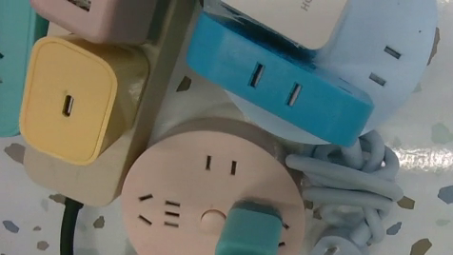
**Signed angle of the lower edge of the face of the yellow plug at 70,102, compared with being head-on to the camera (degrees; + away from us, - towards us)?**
15

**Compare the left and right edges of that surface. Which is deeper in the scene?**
left

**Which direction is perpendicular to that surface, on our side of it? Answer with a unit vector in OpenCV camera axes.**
(-0.12, 0.26, -0.96)

